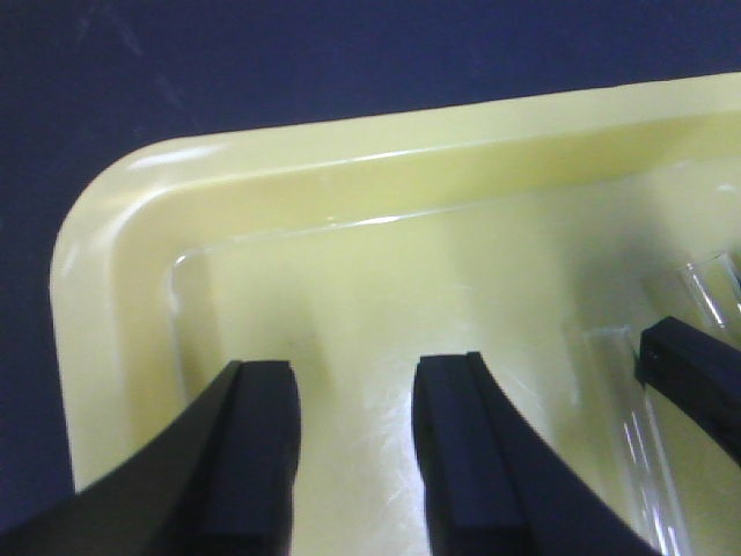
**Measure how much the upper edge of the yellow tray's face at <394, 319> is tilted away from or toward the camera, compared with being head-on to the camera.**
8 deg away

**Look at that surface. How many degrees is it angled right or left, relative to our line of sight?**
14 deg right

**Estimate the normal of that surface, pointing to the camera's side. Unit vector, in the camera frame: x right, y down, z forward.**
x=0.20, y=-0.20, z=-0.96

